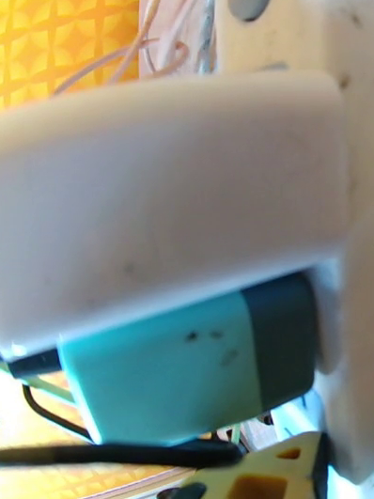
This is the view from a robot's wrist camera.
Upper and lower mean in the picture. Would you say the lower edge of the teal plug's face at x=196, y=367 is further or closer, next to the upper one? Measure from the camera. further
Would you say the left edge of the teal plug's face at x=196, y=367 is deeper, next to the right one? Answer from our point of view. no
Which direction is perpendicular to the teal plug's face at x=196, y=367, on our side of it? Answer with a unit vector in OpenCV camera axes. (0.21, 0.28, -0.94)
